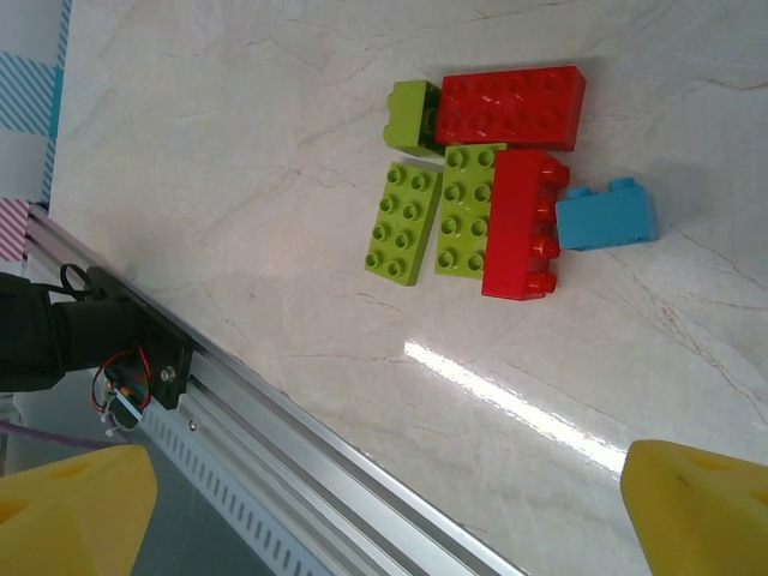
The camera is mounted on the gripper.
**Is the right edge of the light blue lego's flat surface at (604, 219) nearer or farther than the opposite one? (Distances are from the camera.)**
nearer

